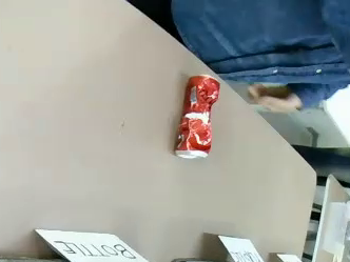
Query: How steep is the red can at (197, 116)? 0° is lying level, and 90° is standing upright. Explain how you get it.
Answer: Ends: lower (191, 159); upper (203, 74)
Axis, upper to lower (right, down, forward): (-0.14, 0.95, -0.27)
Up: (0.79, 0.00, -0.61)
Result: 3°
